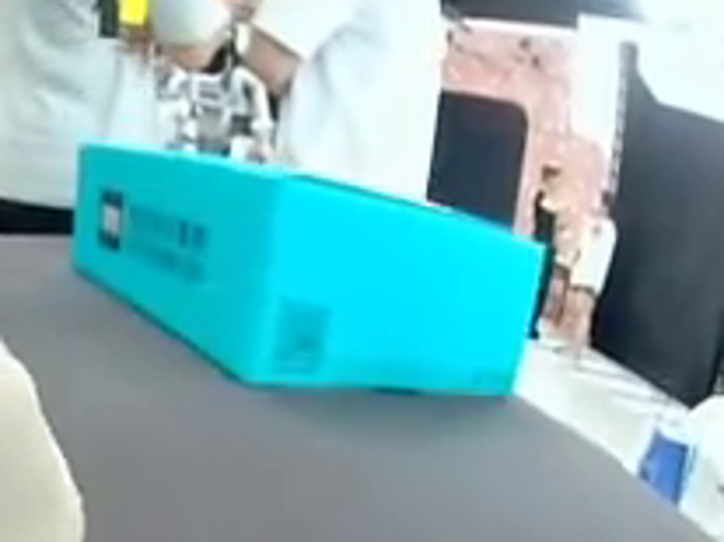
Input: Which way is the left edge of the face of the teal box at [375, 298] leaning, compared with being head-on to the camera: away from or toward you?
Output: Toward
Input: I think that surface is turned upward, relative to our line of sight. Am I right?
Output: No
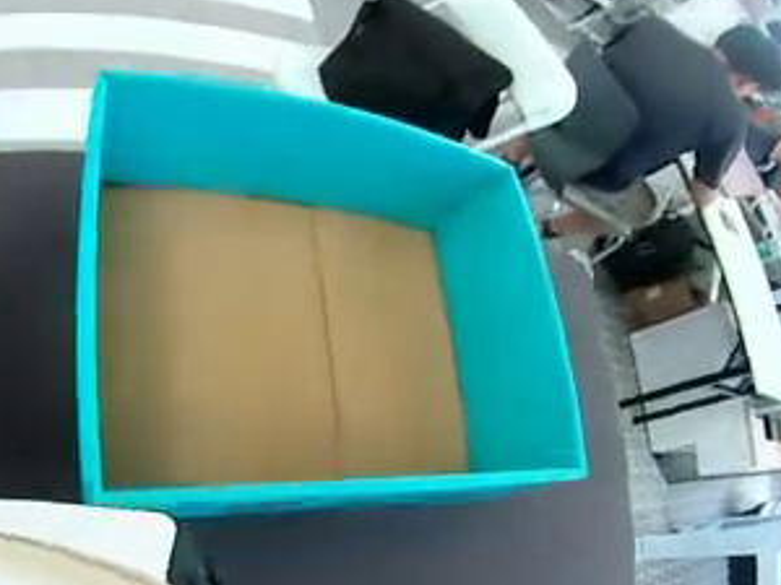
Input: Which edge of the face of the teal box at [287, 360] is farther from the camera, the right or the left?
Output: Right
